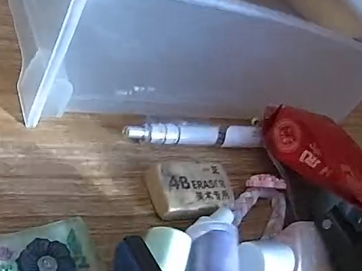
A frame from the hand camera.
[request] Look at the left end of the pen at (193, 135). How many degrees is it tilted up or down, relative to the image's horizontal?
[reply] 2° up
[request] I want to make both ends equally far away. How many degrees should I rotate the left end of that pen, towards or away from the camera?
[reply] turn it 40° away from the camera
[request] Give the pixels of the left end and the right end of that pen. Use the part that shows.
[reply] (123, 132) and (262, 138)
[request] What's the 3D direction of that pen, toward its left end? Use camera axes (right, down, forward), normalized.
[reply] [-0.80, -0.03, -0.60]
